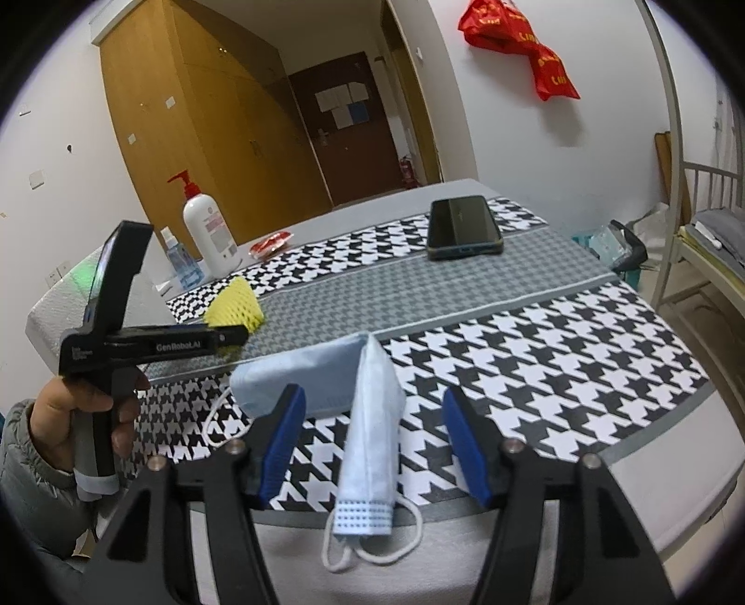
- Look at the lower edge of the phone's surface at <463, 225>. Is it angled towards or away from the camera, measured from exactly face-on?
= Towards.
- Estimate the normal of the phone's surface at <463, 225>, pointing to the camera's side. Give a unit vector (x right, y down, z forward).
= (-0.28, -0.79, -0.55)
